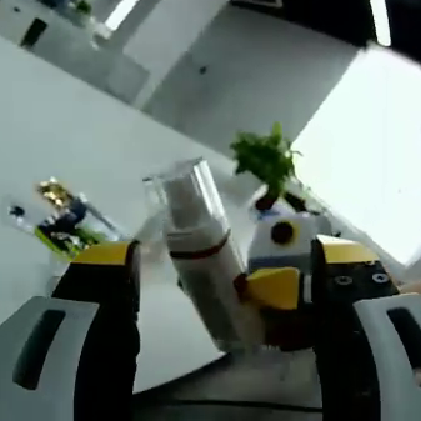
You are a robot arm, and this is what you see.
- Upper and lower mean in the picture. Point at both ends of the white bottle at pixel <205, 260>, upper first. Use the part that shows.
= <179, 163> and <236, 353>
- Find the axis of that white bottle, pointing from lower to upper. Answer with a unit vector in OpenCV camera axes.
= [-0.23, -0.93, -0.29]
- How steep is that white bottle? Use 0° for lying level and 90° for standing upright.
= 39°
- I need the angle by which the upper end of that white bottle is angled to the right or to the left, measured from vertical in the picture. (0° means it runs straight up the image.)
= 17° to the left
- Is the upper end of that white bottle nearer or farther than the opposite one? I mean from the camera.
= nearer
